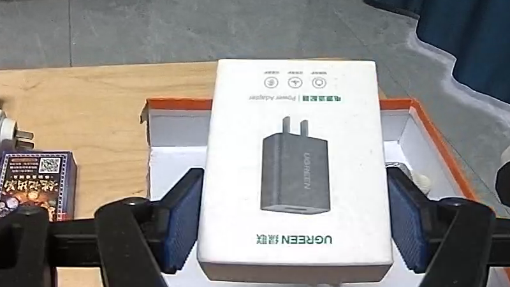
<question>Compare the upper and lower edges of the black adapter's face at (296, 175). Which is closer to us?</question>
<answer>the lower edge</answer>
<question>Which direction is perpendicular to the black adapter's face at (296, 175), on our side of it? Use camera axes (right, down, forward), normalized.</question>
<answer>x=-0.09, y=-0.50, z=-0.86</answer>
